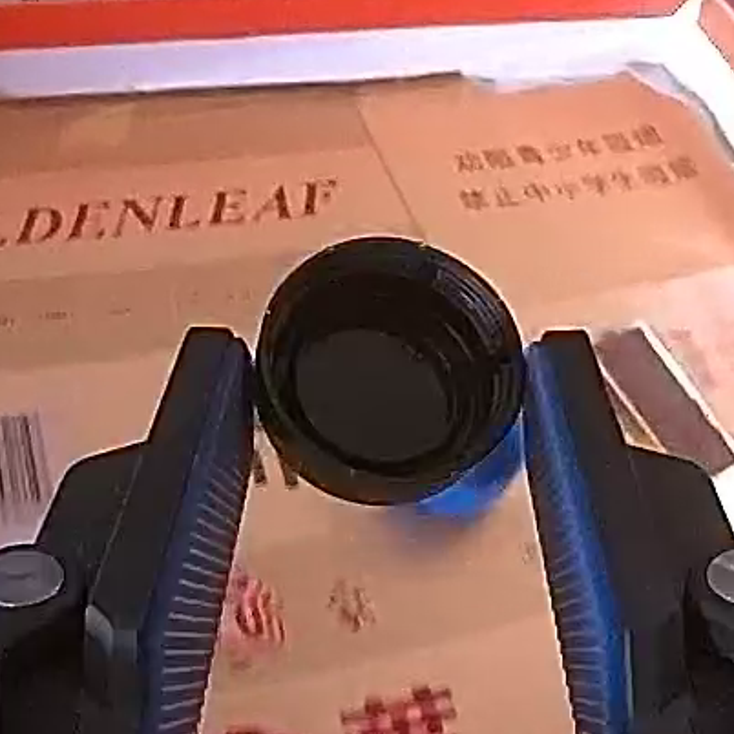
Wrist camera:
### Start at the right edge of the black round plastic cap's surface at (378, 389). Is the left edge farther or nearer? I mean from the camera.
Nearer.

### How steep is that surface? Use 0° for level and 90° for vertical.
25°.

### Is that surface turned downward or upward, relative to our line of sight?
Up.

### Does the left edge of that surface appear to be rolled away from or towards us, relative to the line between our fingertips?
Towards.

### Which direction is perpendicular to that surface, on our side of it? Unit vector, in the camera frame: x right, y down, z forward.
[0.18, -0.20, -0.96]

